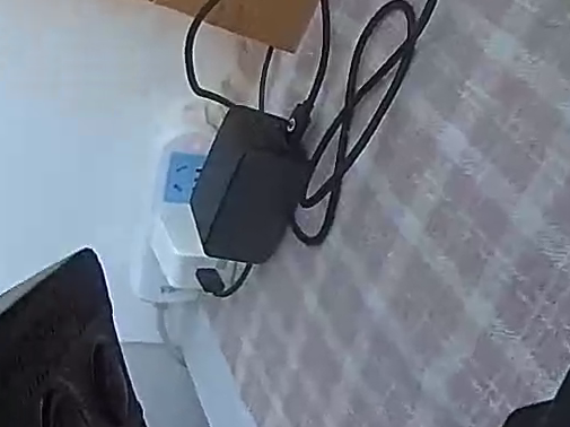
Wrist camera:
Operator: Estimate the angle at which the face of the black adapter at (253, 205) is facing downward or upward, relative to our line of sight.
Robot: Down by 38 degrees.
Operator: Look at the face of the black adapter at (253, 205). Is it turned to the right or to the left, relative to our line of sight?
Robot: Right.
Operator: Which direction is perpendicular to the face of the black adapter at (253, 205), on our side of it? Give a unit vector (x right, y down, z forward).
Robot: x=0.29, y=0.61, z=-0.74
